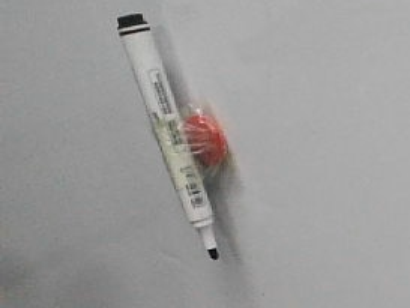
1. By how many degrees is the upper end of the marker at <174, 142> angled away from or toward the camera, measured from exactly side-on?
toward the camera by 9 degrees
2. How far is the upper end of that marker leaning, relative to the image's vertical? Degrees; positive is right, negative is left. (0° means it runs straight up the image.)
-19
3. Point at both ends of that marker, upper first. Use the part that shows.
<129, 14> and <214, 259>
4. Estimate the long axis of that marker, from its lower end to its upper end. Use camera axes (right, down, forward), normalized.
x=-0.27, y=-0.95, z=-0.18
